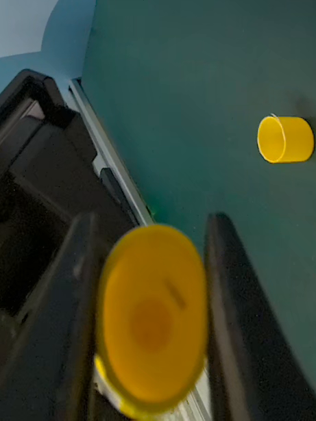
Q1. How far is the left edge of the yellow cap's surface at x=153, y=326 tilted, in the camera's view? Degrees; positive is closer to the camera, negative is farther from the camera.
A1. 4

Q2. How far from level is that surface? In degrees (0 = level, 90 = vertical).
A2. 68°

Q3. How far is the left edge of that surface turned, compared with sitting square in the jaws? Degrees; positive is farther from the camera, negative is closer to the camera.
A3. -3

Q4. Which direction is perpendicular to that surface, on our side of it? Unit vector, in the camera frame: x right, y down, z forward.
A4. [0.09, -0.07, -0.99]

